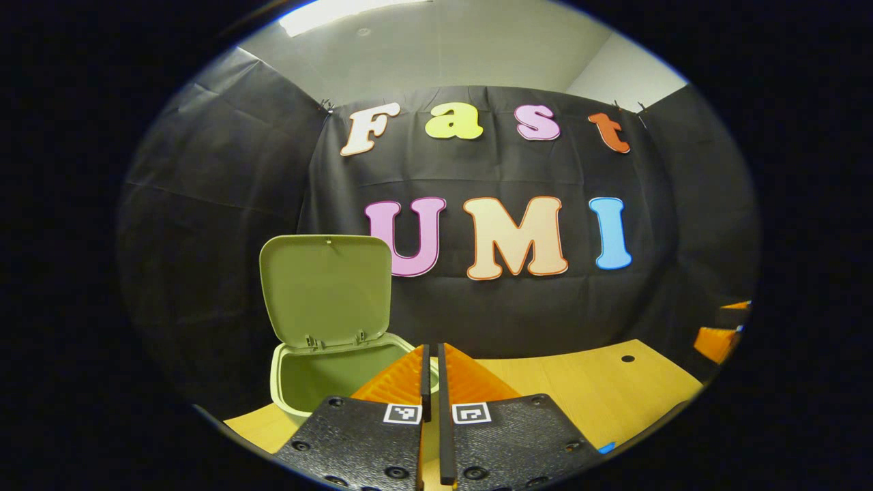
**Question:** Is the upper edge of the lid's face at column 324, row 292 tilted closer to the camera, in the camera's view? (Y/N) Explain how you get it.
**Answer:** Normal (right, down, forward): [0.62, 0.08, -0.78]
Result: Y

